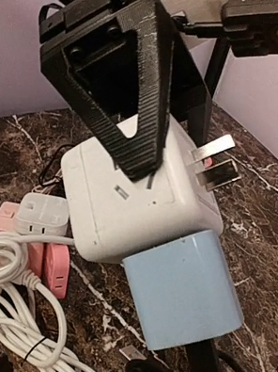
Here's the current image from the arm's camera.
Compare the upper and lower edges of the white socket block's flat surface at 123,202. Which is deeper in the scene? the upper edge
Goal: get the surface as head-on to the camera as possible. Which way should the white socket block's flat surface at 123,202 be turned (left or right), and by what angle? turn it right by 30 degrees
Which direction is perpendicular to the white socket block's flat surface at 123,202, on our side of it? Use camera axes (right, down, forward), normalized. x=-0.45, y=-0.22, z=-0.86
